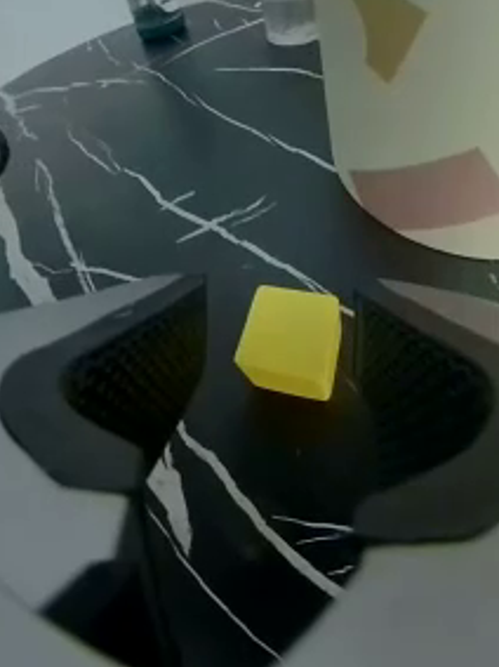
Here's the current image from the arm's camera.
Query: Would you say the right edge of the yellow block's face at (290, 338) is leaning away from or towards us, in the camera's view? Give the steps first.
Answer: Normal (right, down, forward): [-0.25, -0.34, -0.91]
Result: Towards
